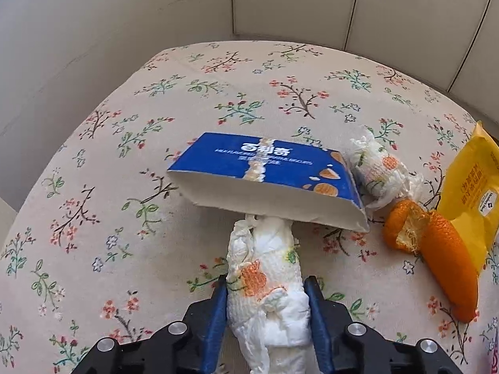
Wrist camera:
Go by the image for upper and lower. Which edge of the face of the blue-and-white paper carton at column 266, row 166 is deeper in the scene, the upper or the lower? The upper edge
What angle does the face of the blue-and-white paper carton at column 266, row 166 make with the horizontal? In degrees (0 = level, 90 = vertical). 22 degrees
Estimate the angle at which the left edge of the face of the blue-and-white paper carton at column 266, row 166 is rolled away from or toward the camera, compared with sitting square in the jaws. 5 degrees toward the camera
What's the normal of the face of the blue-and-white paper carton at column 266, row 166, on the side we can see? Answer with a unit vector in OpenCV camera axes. (0.05, -0.83, -0.56)
